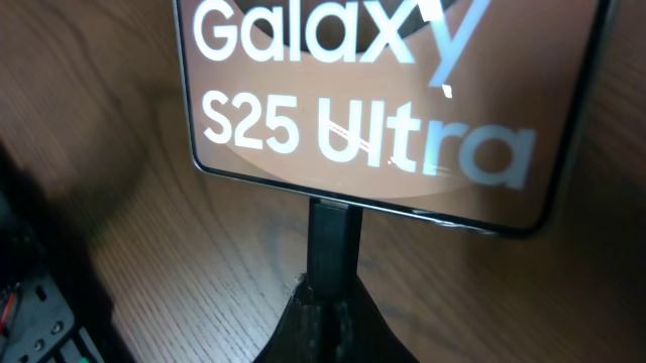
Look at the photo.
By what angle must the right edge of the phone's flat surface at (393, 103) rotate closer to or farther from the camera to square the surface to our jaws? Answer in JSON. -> {"turn": "farther", "degrees": 19}
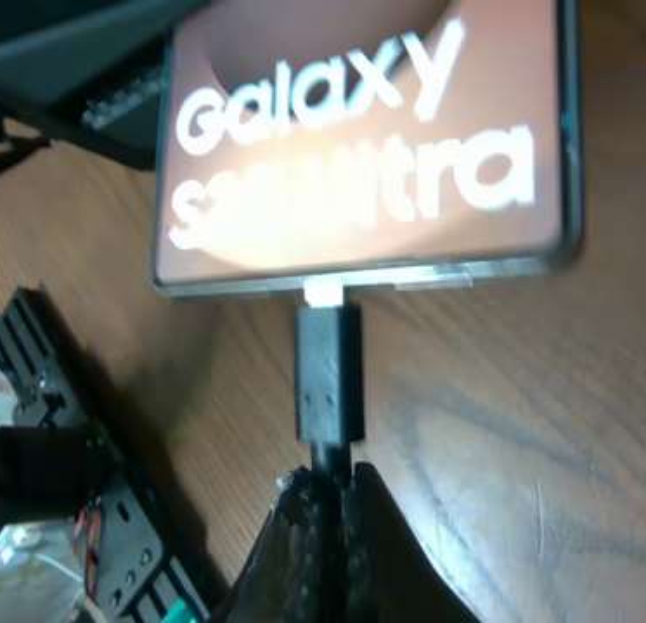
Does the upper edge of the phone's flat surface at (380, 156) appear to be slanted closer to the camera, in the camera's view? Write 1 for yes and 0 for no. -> 0
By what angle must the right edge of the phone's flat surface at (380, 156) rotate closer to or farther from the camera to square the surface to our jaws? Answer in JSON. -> {"turn": "farther", "degrees": 27}
